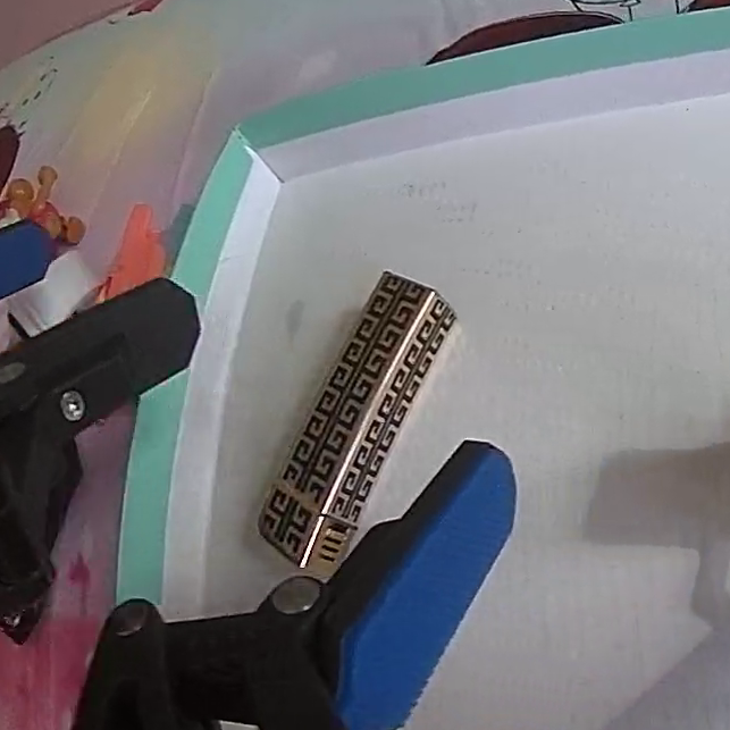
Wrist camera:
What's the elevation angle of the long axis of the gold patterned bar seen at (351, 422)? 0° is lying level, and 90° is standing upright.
2 deg
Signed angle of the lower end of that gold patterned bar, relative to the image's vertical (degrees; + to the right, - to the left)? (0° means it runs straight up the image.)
-25
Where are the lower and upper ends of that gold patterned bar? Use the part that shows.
(292, 564) and (422, 284)
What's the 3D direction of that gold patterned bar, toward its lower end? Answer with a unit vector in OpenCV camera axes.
(-0.49, 0.87, -0.10)
